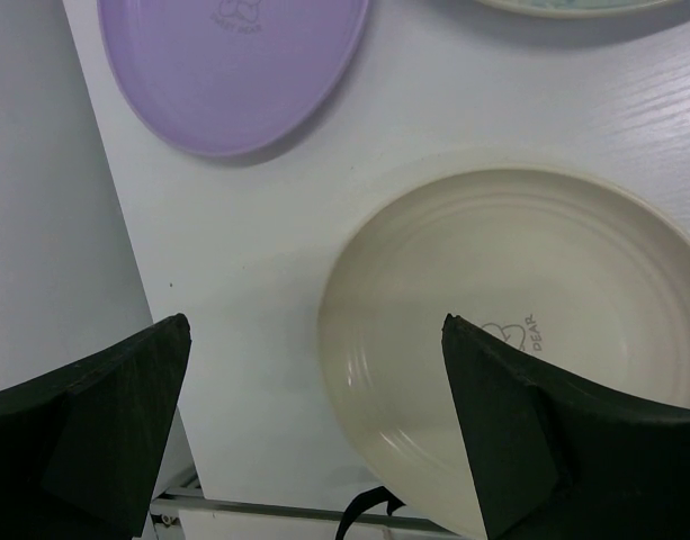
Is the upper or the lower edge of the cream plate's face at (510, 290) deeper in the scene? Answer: the lower edge
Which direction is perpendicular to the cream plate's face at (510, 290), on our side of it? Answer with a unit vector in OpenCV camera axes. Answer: (-0.44, 0.18, -0.88)
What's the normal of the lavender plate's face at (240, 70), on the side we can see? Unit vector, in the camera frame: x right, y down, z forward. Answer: (-0.42, 0.20, -0.89)
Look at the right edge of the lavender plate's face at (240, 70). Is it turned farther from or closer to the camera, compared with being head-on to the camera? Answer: closer to the camera
